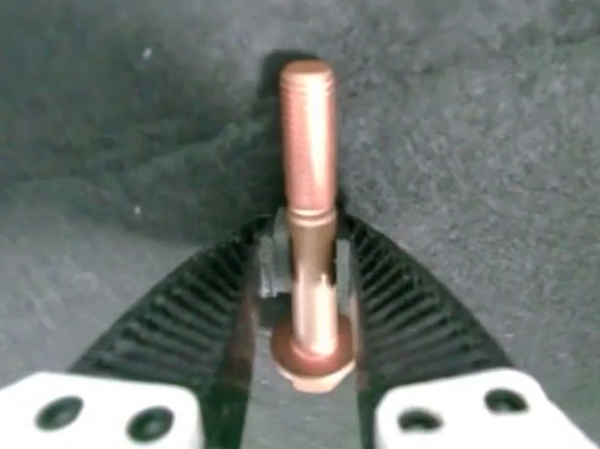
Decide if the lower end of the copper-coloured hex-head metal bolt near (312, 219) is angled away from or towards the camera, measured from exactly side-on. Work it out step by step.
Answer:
Ends: lower (315, 392); upper (309, 59)
Axis, upper to lower (right, down, forward): [0.03, 0.87, 0.49]
Result: Away.
